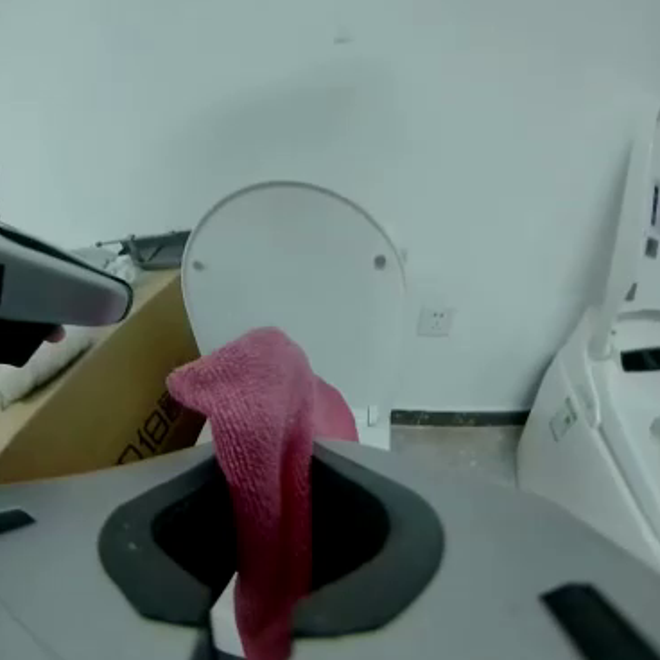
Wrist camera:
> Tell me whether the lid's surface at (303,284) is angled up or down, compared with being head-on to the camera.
Down
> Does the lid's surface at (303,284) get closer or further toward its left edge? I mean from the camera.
Further
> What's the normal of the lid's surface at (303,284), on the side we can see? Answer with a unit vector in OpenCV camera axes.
[-0.11, 0.55, -0.83]
